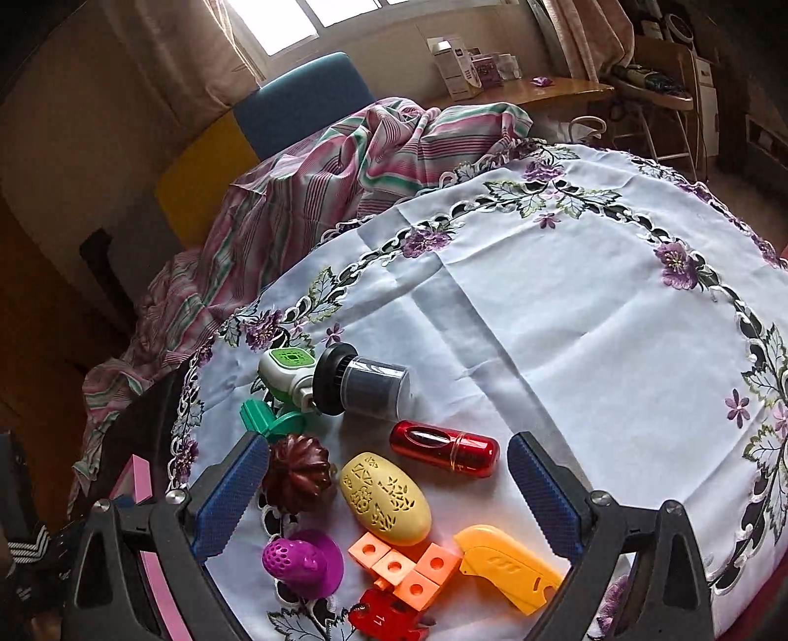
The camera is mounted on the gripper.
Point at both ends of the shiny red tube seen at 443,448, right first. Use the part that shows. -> 497,462 and 390,432
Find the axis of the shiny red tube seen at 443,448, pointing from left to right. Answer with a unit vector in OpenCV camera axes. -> x=0.81, y=0.05, z=-0.58
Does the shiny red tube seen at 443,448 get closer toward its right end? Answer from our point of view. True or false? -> True
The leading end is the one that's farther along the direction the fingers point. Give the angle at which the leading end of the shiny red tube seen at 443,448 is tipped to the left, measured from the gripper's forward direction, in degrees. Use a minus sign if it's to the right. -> 53
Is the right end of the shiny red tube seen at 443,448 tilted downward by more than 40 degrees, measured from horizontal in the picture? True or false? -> False
